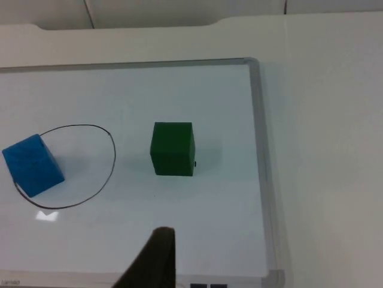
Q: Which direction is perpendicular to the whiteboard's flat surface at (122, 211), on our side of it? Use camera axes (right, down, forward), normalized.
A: [-0.10, -0.65, -0.75]
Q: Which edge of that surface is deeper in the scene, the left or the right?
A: the left edge
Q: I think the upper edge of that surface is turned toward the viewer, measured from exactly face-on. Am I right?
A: no
